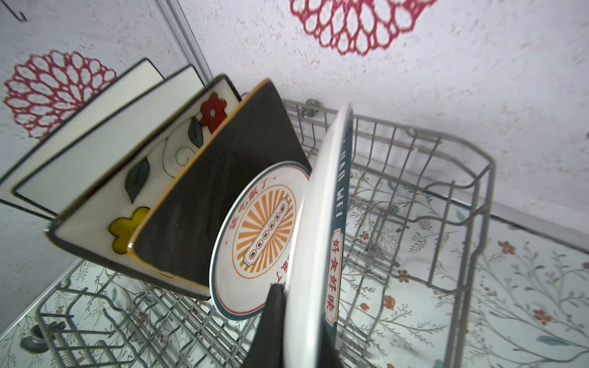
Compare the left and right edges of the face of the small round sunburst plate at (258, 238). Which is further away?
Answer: the right edge
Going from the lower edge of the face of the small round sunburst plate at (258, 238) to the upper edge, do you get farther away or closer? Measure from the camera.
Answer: closer
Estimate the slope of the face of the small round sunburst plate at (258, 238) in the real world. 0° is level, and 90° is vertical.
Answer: 79 degrees
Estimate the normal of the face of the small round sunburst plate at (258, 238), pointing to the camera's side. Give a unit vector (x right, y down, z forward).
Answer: (0.81, 0.23, -0.54)
